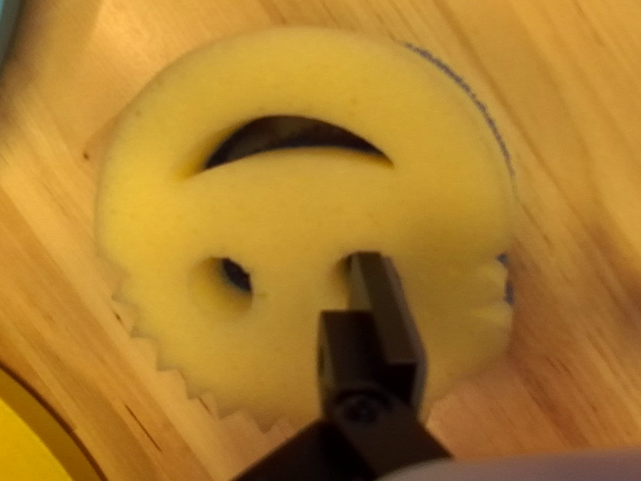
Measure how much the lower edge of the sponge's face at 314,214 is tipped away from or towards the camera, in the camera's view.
Away by 17°

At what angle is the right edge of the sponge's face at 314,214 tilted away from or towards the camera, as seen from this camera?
Towards by 11°

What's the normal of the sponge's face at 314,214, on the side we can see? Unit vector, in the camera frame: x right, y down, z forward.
(-0.17, 0.31, -0.93)

